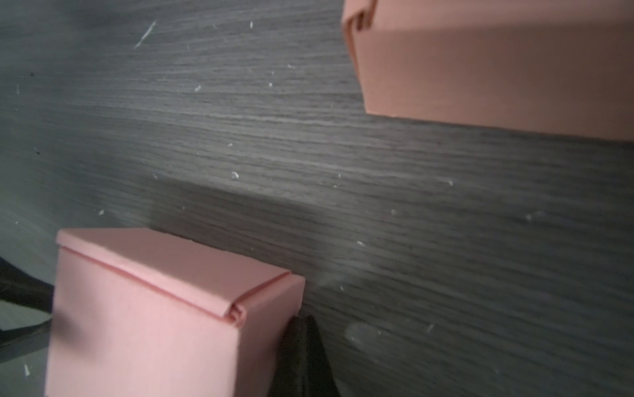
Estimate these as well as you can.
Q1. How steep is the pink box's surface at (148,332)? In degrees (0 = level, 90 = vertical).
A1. 1 deg

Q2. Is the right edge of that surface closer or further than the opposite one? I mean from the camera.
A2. Closer

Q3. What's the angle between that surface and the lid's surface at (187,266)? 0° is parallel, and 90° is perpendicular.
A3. 88 deg

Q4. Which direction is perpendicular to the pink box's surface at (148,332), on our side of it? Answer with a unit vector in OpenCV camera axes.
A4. [-0.31, -0.01, -0.95]

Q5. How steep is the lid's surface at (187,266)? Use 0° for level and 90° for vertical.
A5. 89 deg

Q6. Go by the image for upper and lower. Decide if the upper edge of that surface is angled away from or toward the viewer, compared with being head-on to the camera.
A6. Away

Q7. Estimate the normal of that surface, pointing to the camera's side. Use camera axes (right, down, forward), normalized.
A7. [0.14, -0.99, 0.00]

